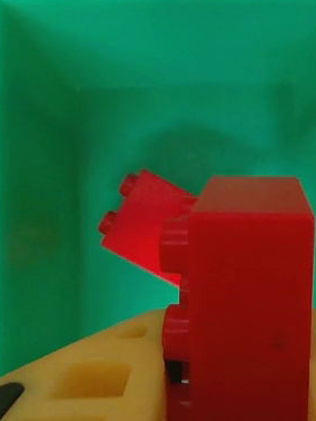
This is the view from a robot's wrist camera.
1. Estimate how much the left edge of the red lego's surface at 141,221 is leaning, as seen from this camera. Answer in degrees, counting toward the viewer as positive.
-8
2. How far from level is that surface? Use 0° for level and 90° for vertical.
4 deg
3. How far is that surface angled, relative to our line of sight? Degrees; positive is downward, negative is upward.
2
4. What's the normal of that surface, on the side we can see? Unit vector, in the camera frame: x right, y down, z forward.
[-0.10, 0.02, -1.00]
